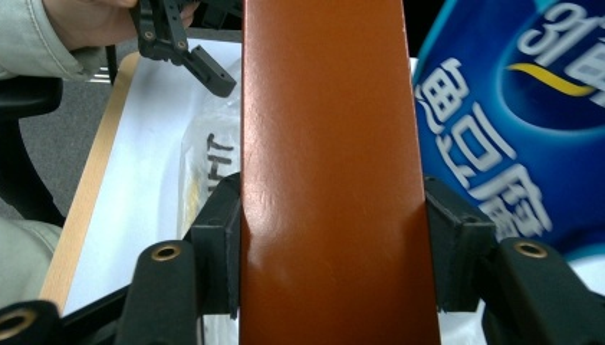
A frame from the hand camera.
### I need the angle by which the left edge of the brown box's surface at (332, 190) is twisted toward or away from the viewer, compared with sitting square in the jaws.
toward by 1 deg

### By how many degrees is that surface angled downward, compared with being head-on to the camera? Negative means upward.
-7

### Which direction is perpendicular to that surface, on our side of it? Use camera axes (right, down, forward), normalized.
(0.04, -0.17, -0.98)

